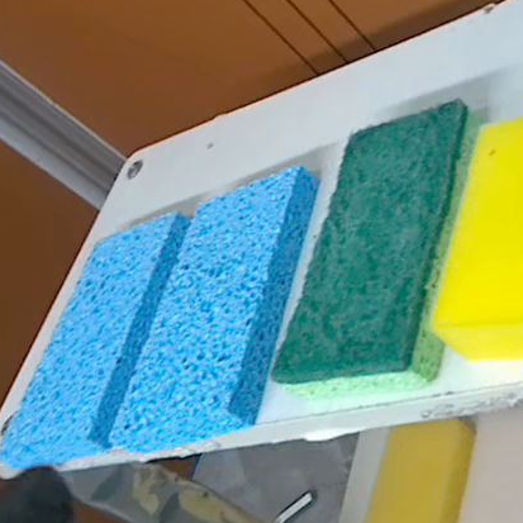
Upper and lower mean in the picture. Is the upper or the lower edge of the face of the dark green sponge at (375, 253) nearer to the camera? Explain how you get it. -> Normal (right, down, forward): [-0.68, -0.50, -0.53]
Result: lower
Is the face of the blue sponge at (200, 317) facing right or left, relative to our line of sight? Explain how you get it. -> Normal (right, down, forward): [-0.69, -0.51, -0.51]
Result: left
